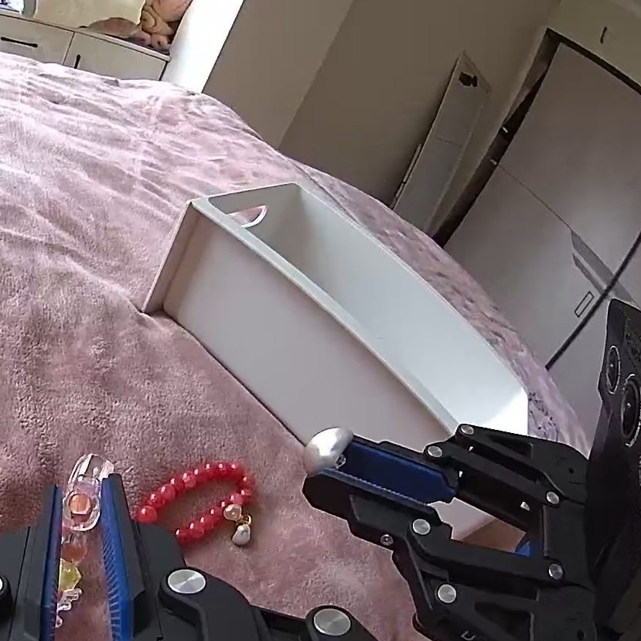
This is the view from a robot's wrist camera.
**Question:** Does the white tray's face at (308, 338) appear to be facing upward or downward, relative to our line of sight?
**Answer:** Down

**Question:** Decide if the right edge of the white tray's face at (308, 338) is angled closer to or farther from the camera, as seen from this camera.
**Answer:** Closer

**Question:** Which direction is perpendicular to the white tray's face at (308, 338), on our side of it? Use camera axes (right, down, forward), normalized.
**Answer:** [-0.42, 0.35, -0.84]

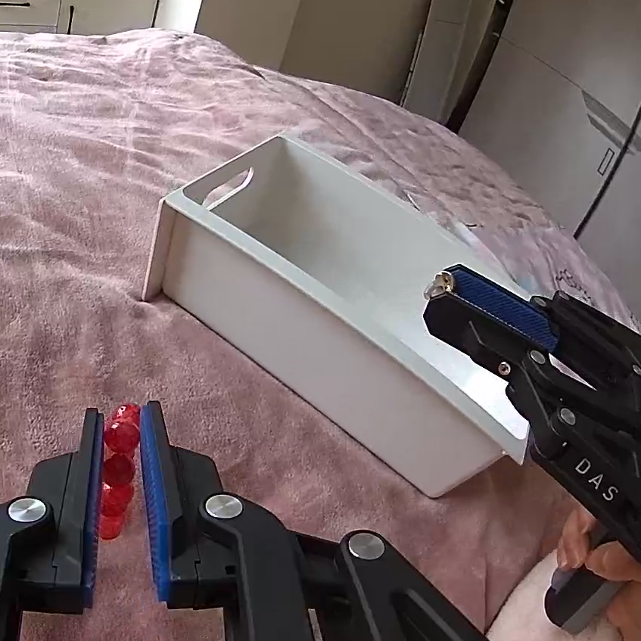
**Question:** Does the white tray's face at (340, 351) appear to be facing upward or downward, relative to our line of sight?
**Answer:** Down

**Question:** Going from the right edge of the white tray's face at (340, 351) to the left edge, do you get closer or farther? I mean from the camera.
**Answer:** Farther

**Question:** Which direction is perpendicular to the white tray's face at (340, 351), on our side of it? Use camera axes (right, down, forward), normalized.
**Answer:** [-0.44, 0.57, -0.69]

